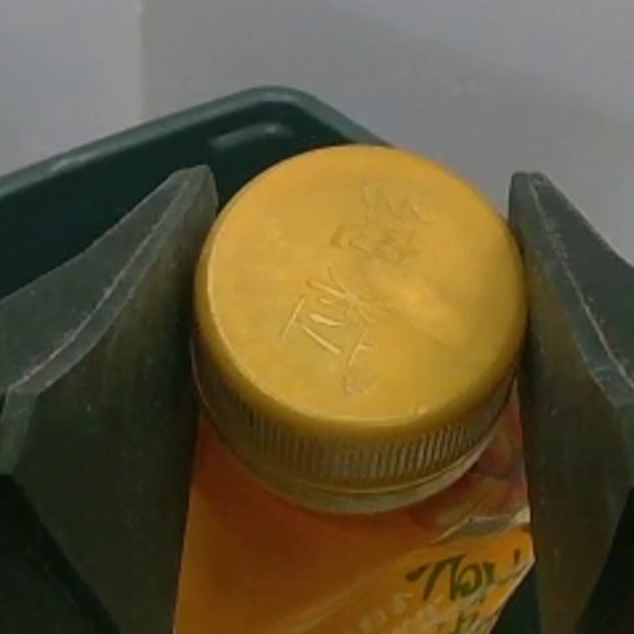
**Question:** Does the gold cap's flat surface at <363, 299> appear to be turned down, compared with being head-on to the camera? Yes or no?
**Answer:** no

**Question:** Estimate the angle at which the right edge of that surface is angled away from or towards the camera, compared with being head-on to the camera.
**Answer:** away by 4°

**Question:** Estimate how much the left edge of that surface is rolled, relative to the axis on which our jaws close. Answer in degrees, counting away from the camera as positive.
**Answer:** -6

